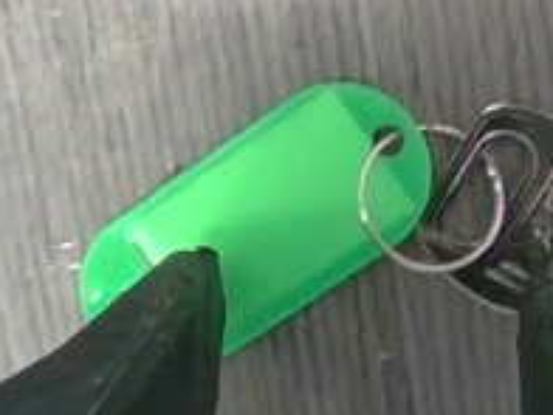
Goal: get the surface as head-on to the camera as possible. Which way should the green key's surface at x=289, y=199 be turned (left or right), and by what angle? turn it 7° right
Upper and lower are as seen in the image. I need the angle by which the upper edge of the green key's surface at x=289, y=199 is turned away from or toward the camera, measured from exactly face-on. 8° toward
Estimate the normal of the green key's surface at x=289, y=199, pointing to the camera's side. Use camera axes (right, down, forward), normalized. x=-0.13, y=0.14, z=-0.98
